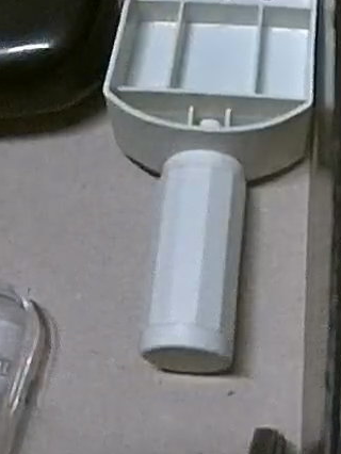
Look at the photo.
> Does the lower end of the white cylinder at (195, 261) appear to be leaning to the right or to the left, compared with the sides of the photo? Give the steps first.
Ends: lower (179, 372); upper (213, 151)
Result: to the left
